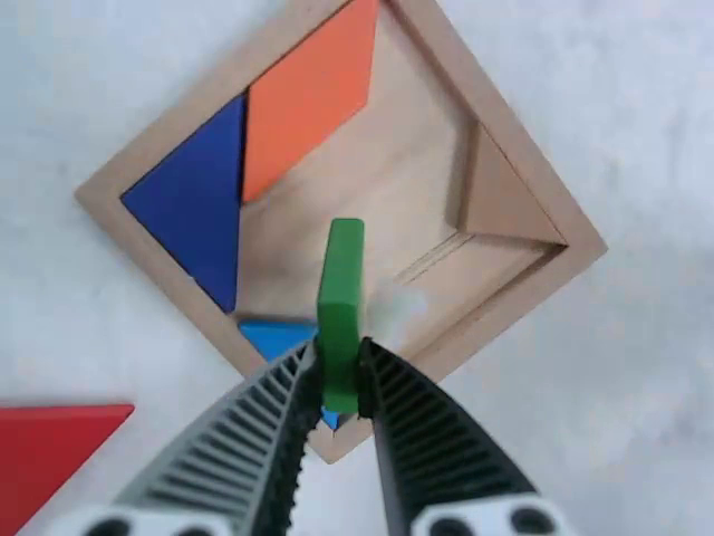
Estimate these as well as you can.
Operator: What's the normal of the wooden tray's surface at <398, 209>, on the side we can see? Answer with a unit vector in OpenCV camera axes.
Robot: (0.06, 0.16, -0.98)
